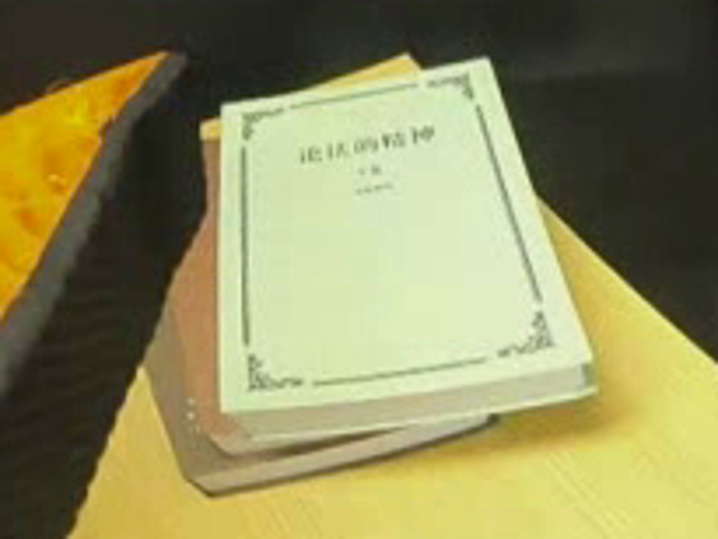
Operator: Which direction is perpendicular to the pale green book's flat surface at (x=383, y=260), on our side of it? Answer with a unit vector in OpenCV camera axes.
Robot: (-0.25, -0.53, -0.81)
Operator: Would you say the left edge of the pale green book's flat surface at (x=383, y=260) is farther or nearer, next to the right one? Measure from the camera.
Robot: farther
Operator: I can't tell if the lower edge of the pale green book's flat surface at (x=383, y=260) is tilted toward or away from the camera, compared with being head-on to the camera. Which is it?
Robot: toward the camera
